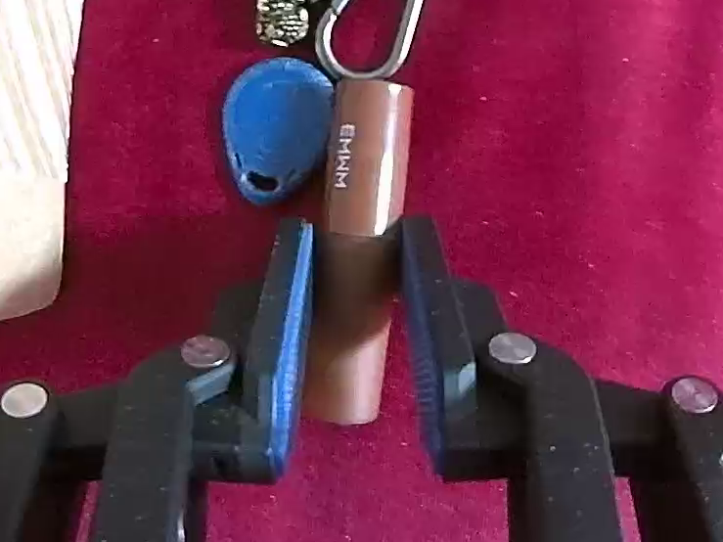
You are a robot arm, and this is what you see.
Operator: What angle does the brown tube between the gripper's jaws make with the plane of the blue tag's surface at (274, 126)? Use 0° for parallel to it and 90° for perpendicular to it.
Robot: 1 degree
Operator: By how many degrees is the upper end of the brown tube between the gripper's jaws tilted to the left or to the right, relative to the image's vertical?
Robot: 7 degrees right
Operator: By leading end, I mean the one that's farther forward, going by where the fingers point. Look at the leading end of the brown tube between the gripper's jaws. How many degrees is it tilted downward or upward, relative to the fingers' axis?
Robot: 65 degrees up
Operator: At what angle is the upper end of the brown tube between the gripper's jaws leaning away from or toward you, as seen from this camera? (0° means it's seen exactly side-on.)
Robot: 7 degrees toward
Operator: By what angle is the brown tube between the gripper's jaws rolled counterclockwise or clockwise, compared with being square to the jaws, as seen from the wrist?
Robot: 8 degrees CW
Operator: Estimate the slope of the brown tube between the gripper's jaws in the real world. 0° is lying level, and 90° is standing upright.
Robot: 1 degree
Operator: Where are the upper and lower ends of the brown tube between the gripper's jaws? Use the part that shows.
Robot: (379, 80) and (335, 423)
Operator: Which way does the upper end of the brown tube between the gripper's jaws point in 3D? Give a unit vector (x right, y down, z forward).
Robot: [0.12, -0.98, -0.13]
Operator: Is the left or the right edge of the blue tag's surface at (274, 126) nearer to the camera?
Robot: right
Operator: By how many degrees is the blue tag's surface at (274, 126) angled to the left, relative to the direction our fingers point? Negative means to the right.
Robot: 6
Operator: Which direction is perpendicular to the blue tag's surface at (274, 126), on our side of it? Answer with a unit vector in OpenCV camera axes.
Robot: [-0.09, 0.14, -0.99]
